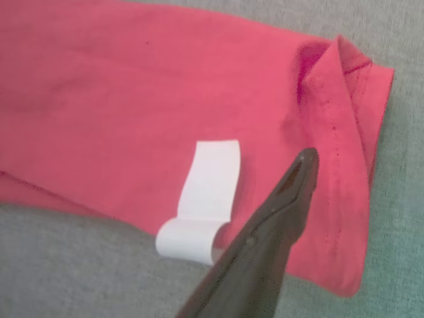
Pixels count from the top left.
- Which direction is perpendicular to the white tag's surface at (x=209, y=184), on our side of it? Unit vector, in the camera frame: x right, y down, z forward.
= (-0.51, -0.39, -0.76)
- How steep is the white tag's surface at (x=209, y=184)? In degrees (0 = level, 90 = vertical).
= 14 degrees
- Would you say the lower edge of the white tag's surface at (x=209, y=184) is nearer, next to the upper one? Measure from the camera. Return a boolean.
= true
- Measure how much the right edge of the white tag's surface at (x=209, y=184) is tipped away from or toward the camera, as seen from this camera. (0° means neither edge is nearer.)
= 34 degrees toward
